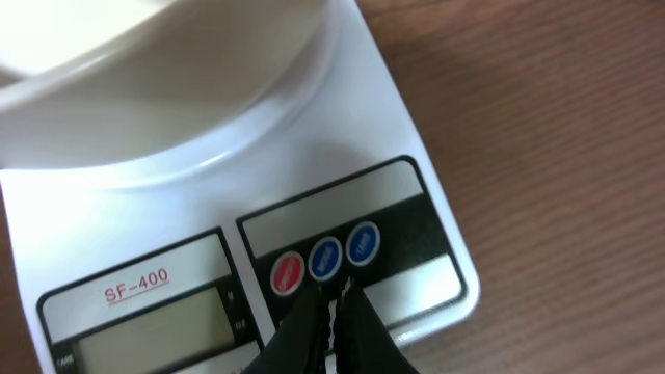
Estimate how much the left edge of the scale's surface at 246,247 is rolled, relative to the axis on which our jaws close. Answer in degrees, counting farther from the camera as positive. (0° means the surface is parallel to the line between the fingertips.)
0

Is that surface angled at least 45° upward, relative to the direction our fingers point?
No

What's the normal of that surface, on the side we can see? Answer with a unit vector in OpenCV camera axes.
[0.00, -0.13, -0.99]

